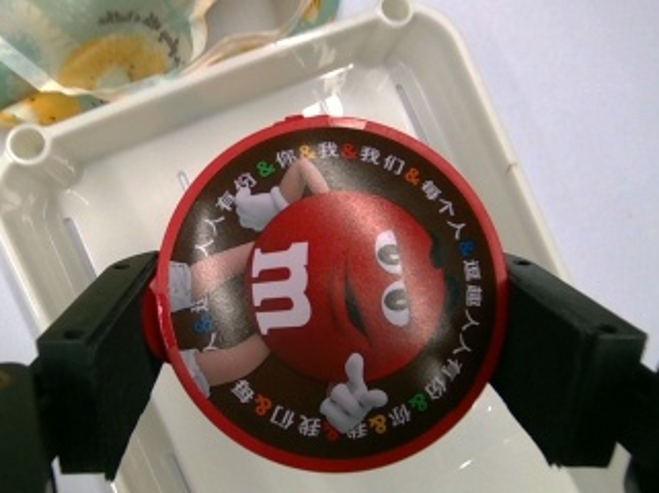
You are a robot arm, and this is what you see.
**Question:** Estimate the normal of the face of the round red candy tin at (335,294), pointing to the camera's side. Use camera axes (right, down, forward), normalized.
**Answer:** x=0.10, y=-0.03, z=-0.99

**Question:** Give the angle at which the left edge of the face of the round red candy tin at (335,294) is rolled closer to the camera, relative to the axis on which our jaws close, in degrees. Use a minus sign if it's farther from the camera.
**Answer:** -1

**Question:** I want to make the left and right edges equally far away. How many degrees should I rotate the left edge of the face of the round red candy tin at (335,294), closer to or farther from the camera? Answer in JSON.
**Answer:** {"turn": "farther", "degrees": 6}

